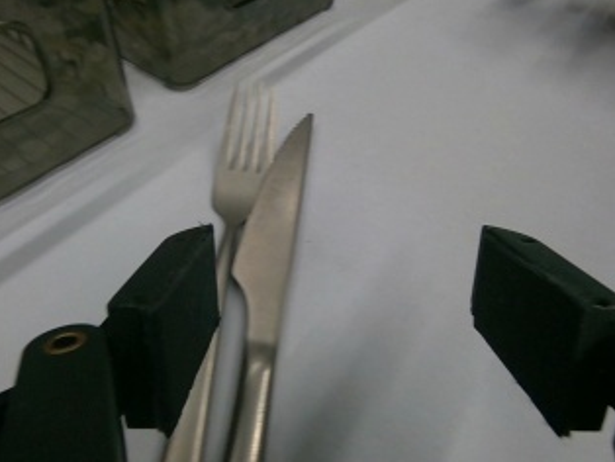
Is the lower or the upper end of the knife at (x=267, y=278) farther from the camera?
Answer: upper
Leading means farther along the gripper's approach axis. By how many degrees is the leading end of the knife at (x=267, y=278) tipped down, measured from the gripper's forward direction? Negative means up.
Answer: -36
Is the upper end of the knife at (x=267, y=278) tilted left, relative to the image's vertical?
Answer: no
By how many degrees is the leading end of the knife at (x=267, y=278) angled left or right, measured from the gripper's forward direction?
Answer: right by 5°
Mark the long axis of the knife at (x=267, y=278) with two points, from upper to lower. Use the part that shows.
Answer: (x=291, y=111) and (x=241, y=461)
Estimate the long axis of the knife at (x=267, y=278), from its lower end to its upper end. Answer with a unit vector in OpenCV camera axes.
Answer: [0.07, -0.81, 0.59]
